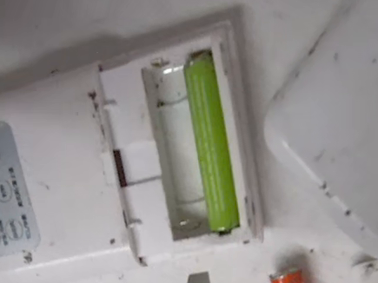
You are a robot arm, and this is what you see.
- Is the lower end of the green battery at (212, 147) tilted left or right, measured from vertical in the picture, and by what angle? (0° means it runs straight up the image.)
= Right by 9°.
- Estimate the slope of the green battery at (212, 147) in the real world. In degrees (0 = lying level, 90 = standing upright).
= 7°.
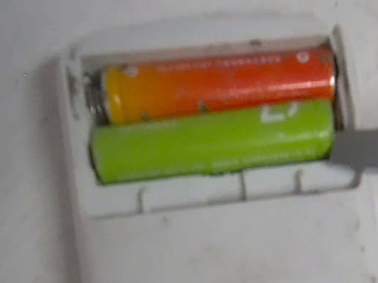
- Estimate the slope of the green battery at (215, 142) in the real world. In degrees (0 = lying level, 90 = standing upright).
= 0°.
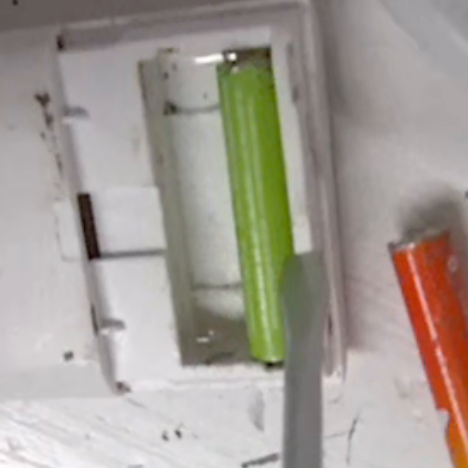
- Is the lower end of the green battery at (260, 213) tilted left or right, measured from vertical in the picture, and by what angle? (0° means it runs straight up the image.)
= Right by 5°.
